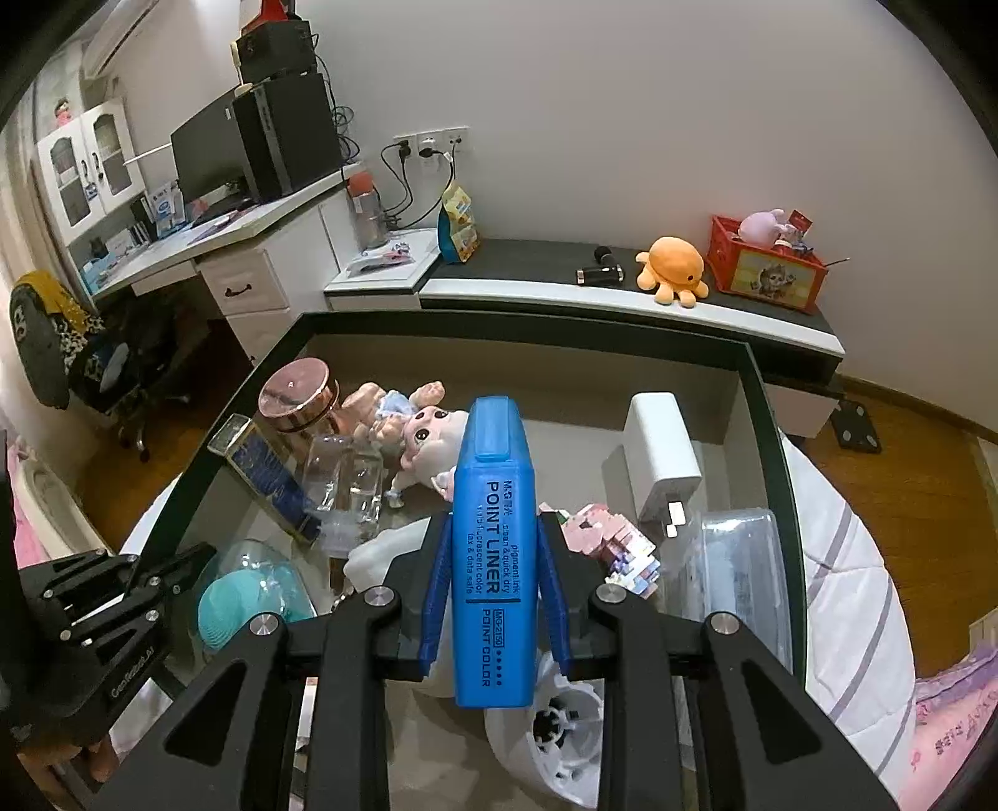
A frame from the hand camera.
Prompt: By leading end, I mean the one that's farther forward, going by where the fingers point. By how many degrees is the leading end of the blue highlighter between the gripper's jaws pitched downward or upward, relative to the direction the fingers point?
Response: 43° up

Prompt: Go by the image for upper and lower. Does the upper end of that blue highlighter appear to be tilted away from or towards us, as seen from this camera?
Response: Away

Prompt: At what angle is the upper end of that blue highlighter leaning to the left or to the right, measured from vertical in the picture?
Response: 1° right

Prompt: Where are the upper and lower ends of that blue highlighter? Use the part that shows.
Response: <496, 396> and <493, 707>

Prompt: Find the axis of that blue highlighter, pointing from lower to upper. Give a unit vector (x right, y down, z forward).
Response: x=0.00, y=-0.81, z=0.58

